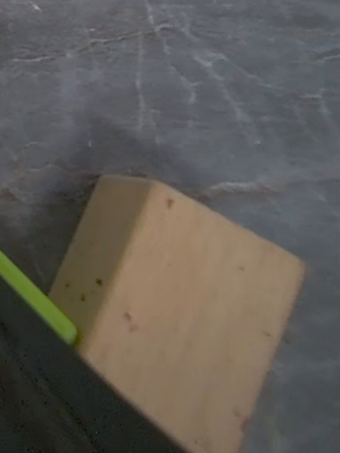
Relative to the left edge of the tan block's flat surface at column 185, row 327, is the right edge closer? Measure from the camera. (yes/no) no
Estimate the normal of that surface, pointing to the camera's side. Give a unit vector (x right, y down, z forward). x=0.45, y=0.06, z=-0.89
